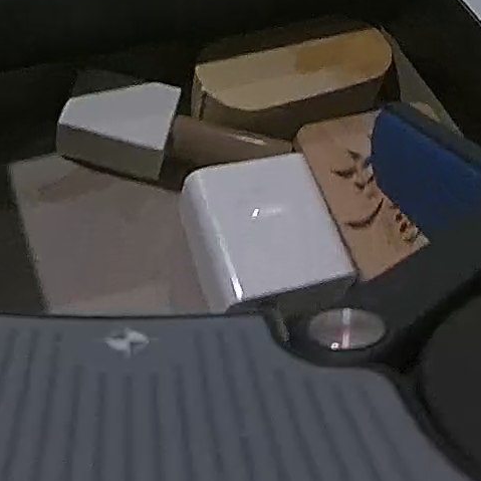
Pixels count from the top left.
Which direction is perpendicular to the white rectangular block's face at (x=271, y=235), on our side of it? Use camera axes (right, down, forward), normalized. [0.20, -0.48, -0.85]
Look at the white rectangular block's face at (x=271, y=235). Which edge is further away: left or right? Right
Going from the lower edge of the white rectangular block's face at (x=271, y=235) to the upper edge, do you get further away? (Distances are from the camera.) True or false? True
